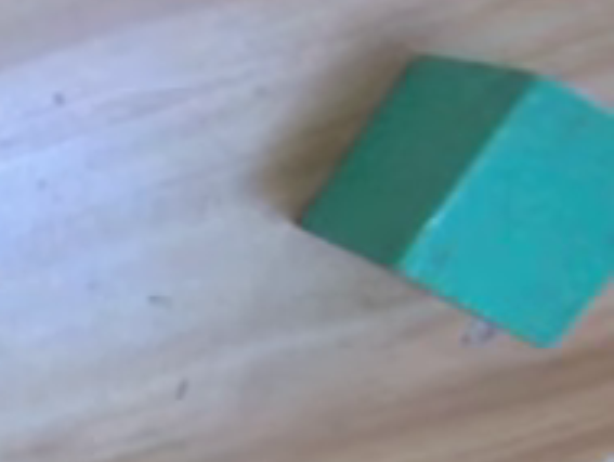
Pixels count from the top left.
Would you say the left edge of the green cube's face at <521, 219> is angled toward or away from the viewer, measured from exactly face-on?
Toward.
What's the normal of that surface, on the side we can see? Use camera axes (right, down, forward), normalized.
[0.43, 0.23, -0.87]
